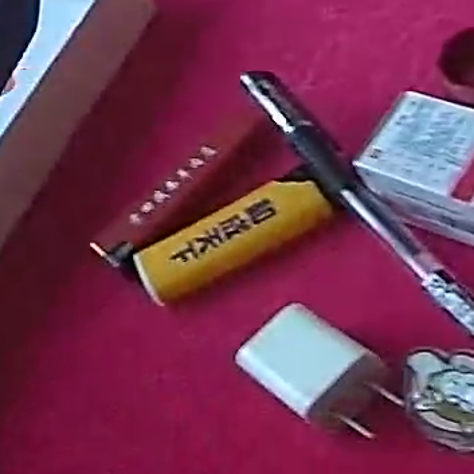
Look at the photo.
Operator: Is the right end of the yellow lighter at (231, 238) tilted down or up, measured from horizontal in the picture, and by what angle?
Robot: 30 degrees up.
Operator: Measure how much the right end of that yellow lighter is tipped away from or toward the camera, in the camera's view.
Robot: 4 degrees toward the camera.
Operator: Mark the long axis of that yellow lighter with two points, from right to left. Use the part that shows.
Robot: (317, 186) and (143, 286)
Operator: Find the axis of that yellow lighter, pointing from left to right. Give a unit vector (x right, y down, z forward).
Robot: (0.84, -0.54, -0.07)
